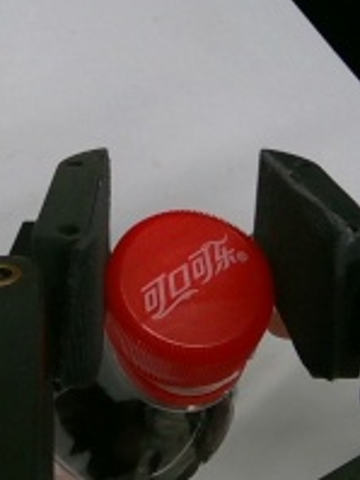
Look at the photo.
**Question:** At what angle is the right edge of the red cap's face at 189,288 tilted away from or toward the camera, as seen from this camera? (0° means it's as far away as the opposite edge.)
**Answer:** 13° away.

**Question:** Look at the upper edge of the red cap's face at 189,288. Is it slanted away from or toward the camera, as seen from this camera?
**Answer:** Away.

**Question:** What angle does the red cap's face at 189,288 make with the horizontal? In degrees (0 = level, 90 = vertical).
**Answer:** 16°.

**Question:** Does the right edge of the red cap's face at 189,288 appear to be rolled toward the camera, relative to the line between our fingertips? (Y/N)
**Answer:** N

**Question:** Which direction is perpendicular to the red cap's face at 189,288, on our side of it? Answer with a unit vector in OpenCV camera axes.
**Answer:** x=0.19, y=-0.49, z=-0.85

